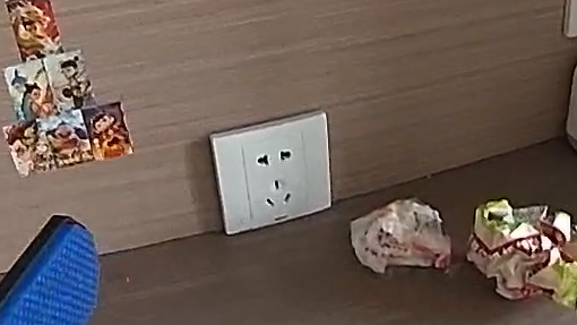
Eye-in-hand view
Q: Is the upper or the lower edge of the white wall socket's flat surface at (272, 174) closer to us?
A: upper
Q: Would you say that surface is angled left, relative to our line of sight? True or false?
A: false
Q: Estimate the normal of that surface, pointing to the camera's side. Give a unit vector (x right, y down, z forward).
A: (0.32, 0.50, -0.81)
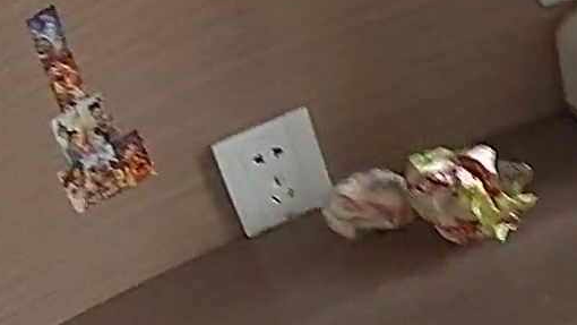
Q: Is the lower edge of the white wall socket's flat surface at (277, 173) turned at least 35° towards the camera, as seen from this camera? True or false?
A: false
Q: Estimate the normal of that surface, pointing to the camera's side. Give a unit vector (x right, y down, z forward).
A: (0.07, 0.31, -0.95)
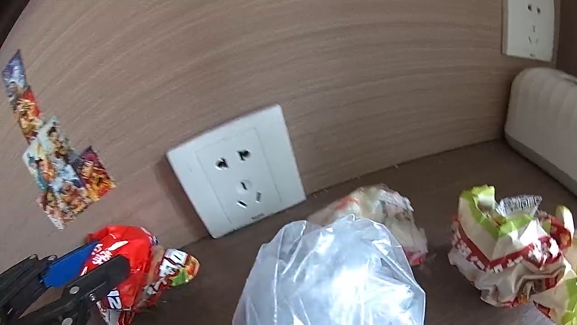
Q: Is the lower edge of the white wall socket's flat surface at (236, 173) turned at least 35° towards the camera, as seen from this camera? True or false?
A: false
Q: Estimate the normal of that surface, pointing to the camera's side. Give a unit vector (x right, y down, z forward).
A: (0.22, 0.40, -0.89)
